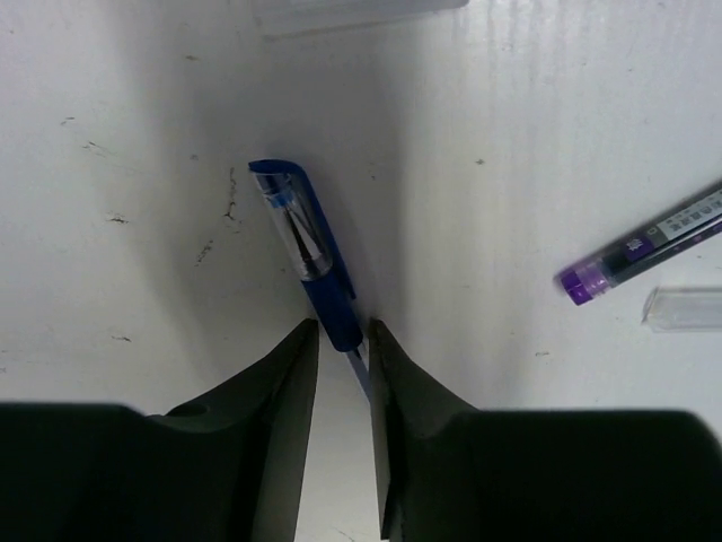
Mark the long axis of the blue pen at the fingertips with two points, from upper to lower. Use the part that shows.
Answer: column 269, row 154 and column 372, row 393
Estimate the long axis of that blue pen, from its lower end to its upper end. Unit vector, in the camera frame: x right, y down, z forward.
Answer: x=-0.28, y=-0.77, z=-0.57
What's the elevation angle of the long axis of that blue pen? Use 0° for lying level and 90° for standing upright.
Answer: 1°
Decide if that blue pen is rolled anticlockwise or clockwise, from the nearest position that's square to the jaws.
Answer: anticlockwise
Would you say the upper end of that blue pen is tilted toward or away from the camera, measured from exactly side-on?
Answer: toward the camera
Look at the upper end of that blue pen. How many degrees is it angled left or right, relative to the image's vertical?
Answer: left by 23°
